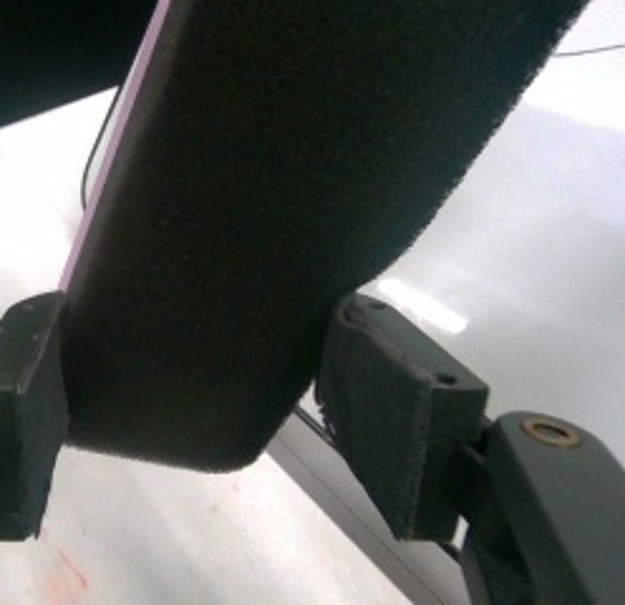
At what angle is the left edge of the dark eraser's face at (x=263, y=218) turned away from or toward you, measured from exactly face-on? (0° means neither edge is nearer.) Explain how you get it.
Normal (right, down, forward): [0.25, 0.47, -0.85]
Result: 11 degrees toward
